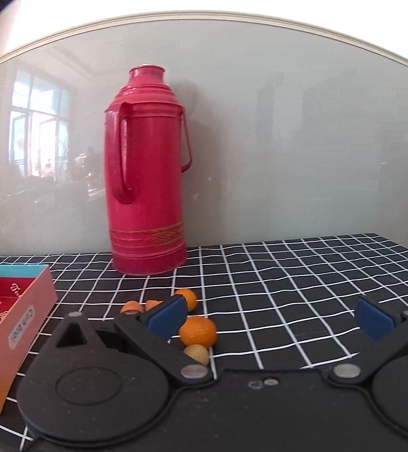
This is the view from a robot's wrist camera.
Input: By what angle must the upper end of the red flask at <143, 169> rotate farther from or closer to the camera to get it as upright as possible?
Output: turn it farther from the camera by 1°
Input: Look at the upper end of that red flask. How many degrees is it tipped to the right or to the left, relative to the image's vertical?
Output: 0°
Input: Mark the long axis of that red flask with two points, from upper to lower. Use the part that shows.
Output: <149, 65> and <150, 274>
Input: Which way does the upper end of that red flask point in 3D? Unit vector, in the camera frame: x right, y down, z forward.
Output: x=-0.01, y=-0.96, z=-0.29
